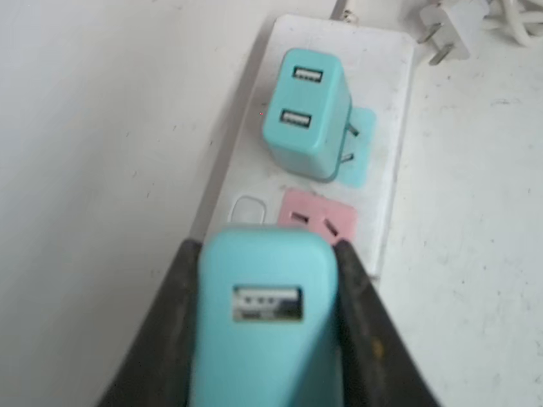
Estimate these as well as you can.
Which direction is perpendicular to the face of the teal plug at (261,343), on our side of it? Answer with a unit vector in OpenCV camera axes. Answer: (0.05, -0.03, -1.00)
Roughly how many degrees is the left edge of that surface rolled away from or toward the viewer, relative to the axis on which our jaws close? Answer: Toward by 1°.
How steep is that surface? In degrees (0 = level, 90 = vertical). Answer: 20°.
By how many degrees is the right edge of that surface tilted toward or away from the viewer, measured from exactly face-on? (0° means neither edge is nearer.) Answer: Away by 2°.
